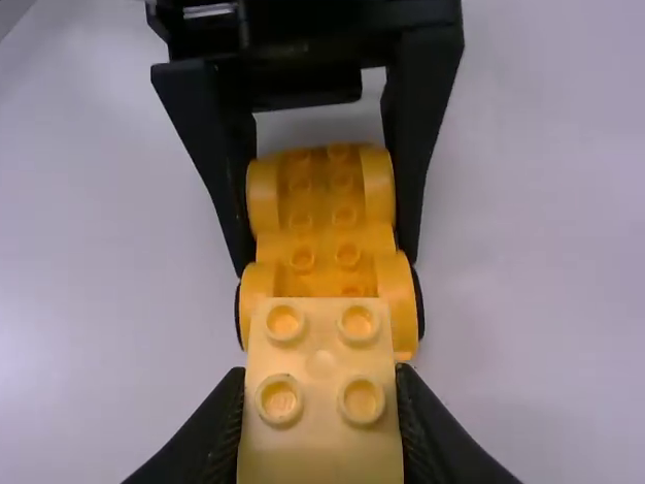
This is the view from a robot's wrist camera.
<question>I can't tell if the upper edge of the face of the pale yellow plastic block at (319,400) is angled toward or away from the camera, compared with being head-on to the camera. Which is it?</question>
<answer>Away.</answer>
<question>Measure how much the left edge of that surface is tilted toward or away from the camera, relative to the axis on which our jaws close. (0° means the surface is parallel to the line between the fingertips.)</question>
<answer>1° toward.</answer>
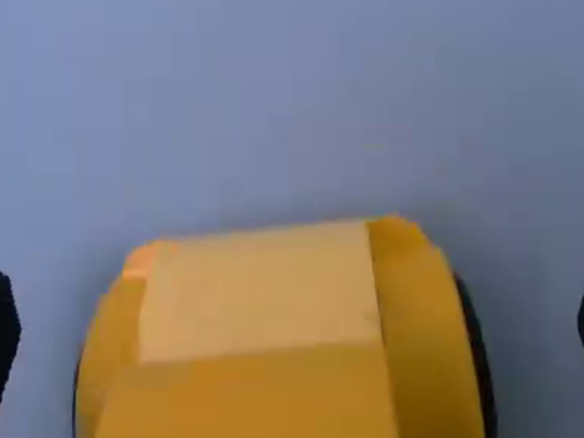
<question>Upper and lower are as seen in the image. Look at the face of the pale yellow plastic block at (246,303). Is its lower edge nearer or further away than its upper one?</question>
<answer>Nearer.</answer>
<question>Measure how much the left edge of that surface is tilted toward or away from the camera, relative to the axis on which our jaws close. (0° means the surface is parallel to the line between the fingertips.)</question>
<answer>5° away.</answer>
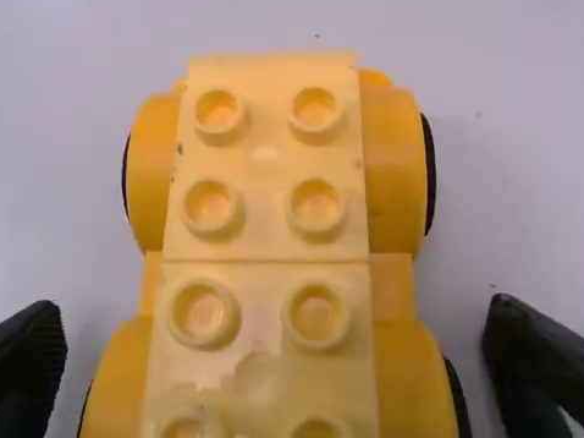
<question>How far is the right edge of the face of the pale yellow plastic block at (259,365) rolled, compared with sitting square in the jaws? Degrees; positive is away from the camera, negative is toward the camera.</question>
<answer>-4</answer>
